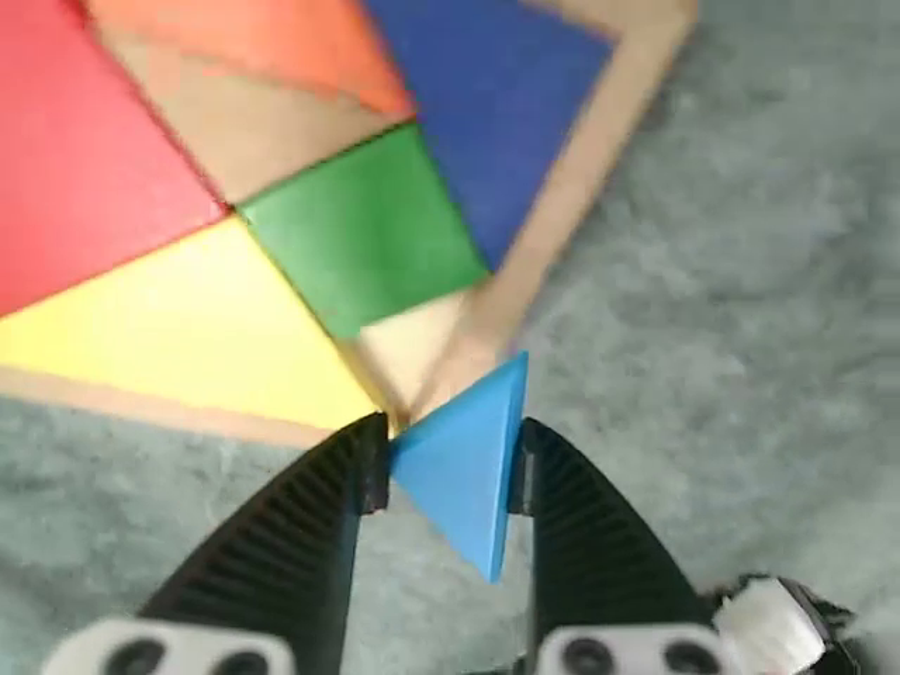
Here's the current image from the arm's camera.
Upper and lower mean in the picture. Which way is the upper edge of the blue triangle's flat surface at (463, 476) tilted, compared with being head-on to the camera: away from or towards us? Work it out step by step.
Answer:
Normal (right, down, forward): (-0.38, 0.21, -0.90)
Result: Towards us
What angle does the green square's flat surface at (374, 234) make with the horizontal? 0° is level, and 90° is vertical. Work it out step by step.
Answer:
Normal (right, down, forward): (0.07, 0.63, -0.77)
Up: (0.14, 0.65, -0.75)
Result: 4 degrees
